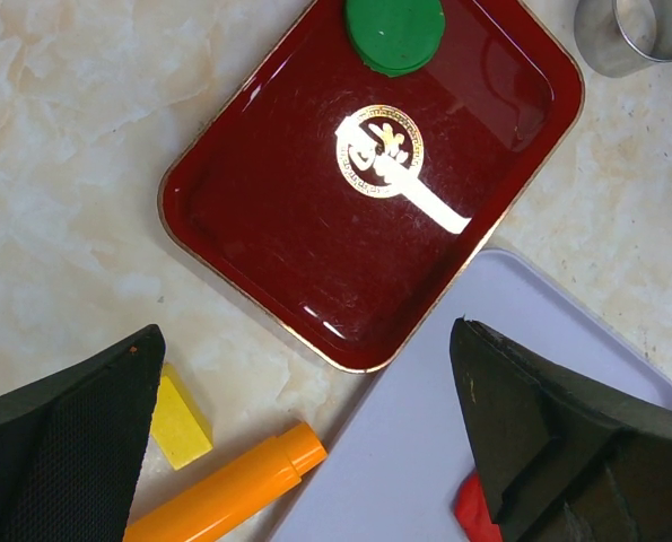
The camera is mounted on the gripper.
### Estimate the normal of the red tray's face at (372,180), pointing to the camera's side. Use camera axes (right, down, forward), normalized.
x=0.24, y=0.09, z=-0.97

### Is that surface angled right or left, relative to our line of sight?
right

